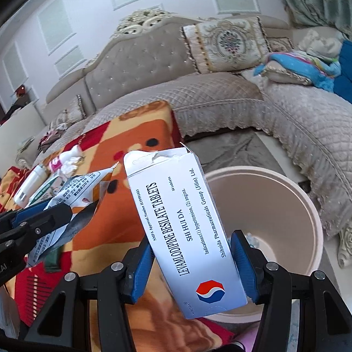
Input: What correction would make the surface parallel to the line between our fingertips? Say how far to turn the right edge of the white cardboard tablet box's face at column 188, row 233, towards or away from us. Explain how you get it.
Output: Normal (right, down, forward): [-0.16, -0.17, -0.97]
Line between the fingertips: [1.00, 0.00, -0.09]
Result: Turn it away from us by 4 deg
